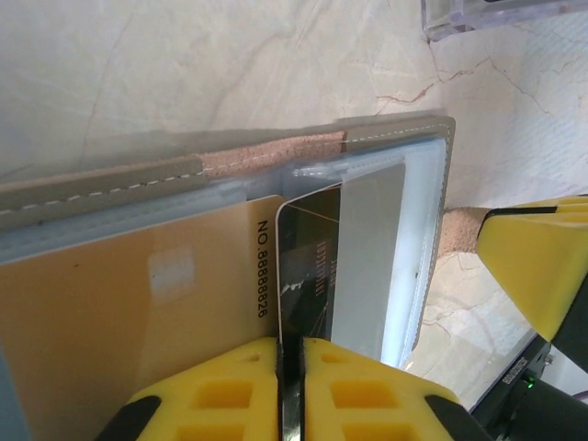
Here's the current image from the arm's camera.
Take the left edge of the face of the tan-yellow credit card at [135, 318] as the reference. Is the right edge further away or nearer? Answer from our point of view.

further away

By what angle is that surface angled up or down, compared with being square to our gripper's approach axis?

5° up

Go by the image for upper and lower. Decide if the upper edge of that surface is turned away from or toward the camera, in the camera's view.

toward

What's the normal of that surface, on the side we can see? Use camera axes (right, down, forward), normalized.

(0.62, 0.27, -0.74)

